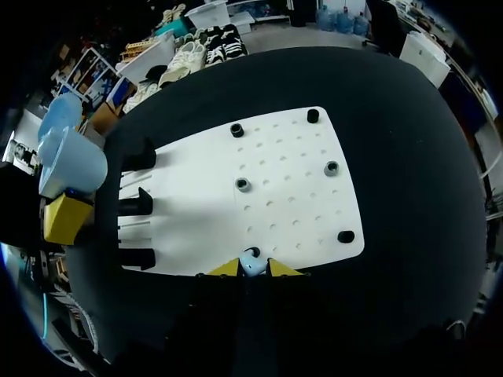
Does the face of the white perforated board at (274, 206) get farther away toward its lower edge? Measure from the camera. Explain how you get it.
Normal (right, down, forward): (-0.22, -0.27, -0.94)
Result: No
